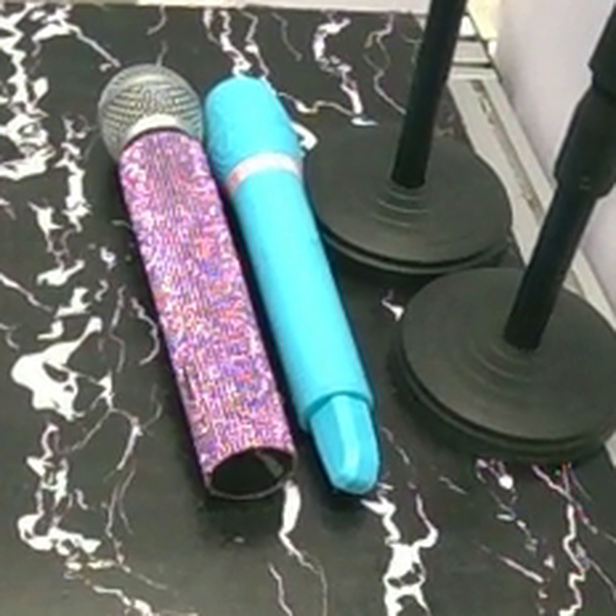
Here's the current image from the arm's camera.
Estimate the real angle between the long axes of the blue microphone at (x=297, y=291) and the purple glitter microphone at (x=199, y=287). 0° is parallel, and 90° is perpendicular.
2 degrees

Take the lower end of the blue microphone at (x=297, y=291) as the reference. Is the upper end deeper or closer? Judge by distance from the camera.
Deeper

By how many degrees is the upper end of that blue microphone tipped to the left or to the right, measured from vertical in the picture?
19 degrees left

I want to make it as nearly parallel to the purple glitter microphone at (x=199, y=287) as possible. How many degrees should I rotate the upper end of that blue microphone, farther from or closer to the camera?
Turn it 2 degrees farther from the camera

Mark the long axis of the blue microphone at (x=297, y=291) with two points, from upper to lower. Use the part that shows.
(x=225, y=80) and (x=366, y=492)

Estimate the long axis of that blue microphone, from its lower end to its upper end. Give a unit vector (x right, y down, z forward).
x=-0.26, y=-0.74, z=0.62

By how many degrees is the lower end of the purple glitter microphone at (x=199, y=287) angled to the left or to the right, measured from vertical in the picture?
16 degrees right

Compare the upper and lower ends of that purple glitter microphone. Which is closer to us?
Lower

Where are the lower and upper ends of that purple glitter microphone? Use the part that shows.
(x=260, y=496) and (x=135, y=66)

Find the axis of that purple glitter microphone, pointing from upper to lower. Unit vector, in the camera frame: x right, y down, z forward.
x=0.26, y=0.72, z=-0.65

